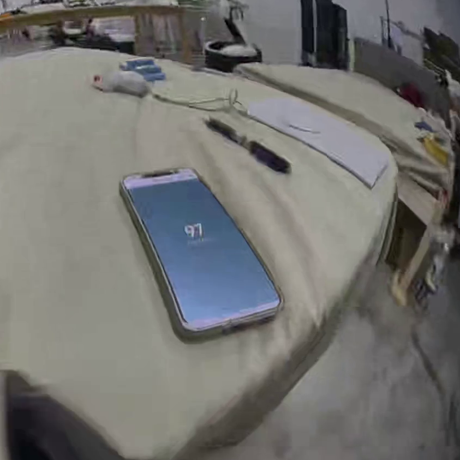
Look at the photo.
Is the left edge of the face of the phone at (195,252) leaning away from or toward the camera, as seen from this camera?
toward

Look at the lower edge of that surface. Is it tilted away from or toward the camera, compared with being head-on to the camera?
toward

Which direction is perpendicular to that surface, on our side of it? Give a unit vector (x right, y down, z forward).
(0.26, -0.76, -0.59)

